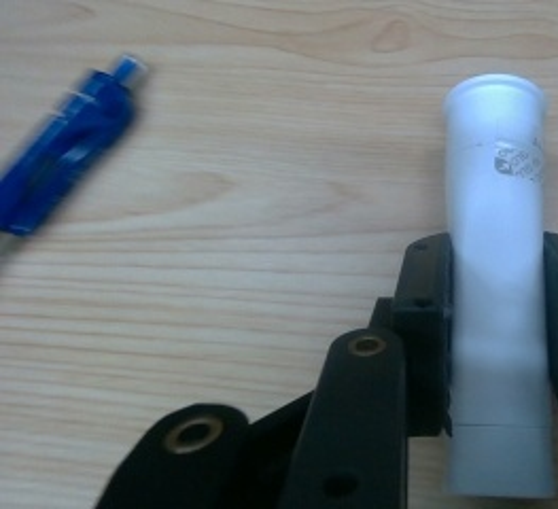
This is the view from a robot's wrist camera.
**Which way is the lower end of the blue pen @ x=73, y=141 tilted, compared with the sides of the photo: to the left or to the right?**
left

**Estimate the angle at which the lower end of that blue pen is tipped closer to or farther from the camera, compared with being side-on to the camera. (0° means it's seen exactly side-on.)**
closer by 10°

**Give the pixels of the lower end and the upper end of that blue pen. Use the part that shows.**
x=4, y=231 and x=135, y=58

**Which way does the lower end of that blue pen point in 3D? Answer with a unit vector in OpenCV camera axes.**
x=-0.44, y=0.88, z=-0.16

